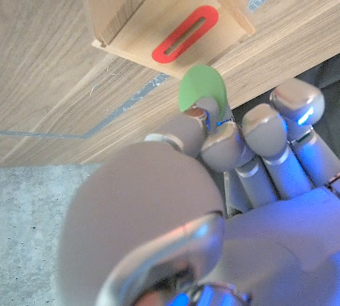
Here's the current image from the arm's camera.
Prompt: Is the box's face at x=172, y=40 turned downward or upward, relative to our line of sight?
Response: down

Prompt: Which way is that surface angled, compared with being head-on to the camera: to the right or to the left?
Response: right

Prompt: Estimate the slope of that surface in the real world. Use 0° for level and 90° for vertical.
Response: 2 degrees

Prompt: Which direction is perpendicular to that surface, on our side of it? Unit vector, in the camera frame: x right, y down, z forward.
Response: (0.25, 0.94, -0.24)

